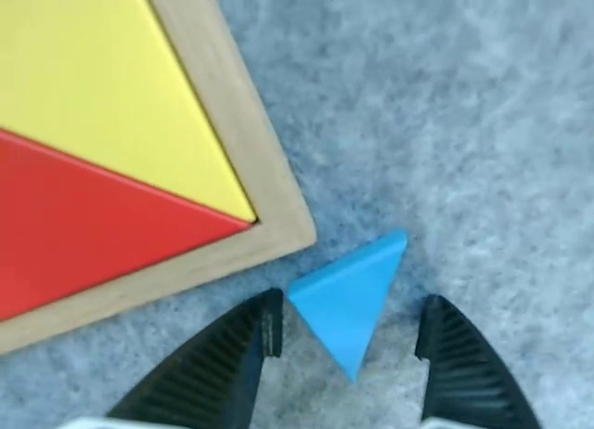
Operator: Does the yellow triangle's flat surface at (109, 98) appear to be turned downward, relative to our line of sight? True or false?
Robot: True.
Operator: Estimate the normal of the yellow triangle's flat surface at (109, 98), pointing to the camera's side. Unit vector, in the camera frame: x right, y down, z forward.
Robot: (-0.04, 0.39, -0.92)
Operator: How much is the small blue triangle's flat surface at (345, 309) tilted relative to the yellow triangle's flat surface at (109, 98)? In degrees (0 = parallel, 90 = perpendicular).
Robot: 4°.
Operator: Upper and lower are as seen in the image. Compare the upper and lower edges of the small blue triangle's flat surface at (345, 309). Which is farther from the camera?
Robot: Lower.
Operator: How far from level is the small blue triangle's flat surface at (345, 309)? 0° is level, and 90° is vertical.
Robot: 4°.
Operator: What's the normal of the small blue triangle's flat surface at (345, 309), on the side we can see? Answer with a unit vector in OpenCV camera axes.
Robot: (0.02, 0.38, -0.93)
